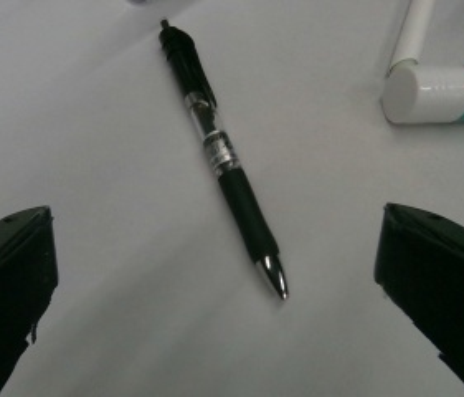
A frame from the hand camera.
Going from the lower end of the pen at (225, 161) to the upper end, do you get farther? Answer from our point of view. yes
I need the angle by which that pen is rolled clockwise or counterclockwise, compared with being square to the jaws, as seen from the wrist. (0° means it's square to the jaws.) CCW by 23 degrees
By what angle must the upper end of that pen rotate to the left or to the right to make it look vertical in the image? turn it right by 23 degrees
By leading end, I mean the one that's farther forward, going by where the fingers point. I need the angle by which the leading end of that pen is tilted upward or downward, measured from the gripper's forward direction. up by 49 degrees
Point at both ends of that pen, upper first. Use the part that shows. (164, 19) and (283, 299)
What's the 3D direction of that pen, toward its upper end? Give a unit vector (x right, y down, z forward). x=-0.36, y=-0.87, z=0.33
